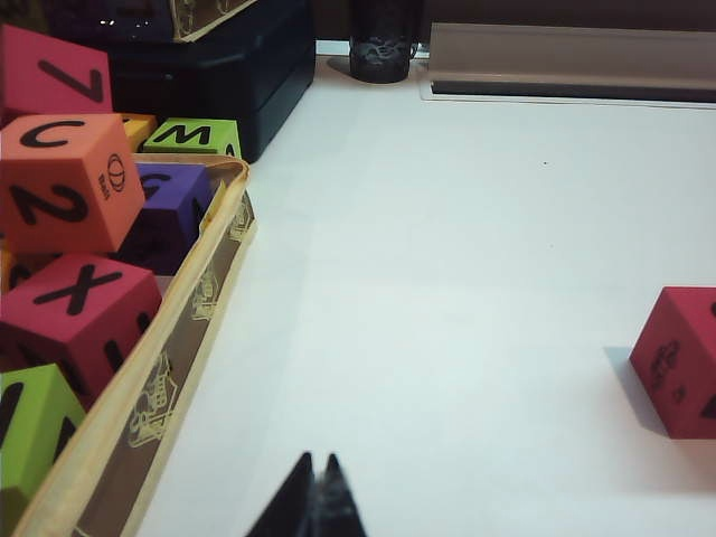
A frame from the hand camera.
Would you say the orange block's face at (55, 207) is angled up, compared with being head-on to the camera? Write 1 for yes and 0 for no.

0

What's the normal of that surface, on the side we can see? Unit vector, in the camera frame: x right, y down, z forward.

[0.07, 0.59, -0.81]

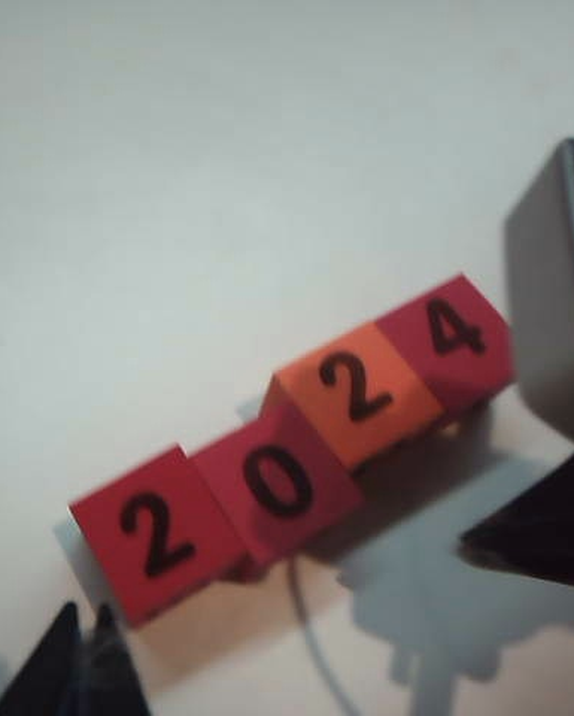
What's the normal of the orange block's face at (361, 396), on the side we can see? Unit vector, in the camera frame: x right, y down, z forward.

[0.16, -0.46, -0.88]

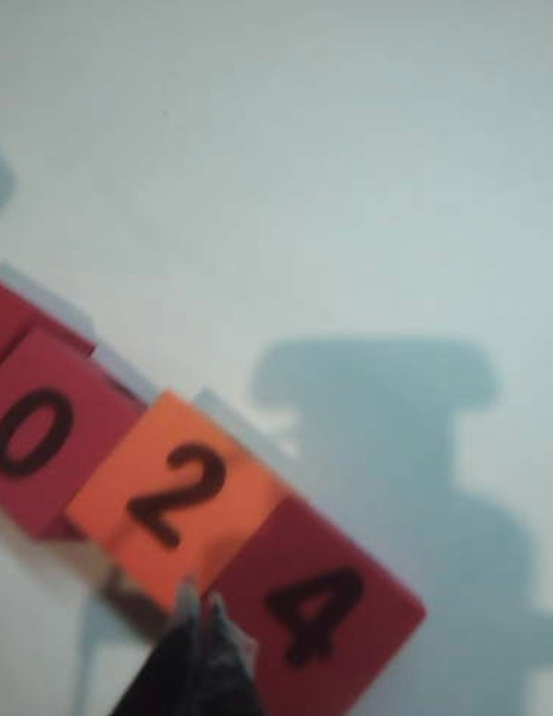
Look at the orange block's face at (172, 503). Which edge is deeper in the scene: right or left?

the left edge

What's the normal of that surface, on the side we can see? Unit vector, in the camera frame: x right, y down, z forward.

[-0.16, -0.24, -0.96]

